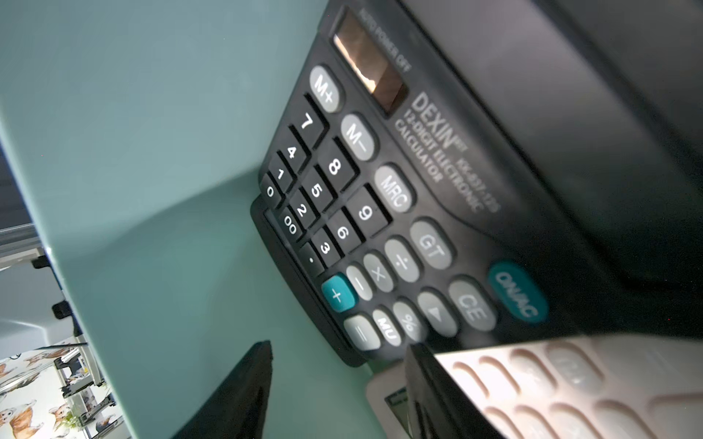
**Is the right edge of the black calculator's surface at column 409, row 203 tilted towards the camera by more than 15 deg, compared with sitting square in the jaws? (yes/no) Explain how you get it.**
Normal (right, down, forward): (-0.60, 0.35, -0.72)
Line between the fingertips: (1.00, 0.01, 0.04)
Result: yes

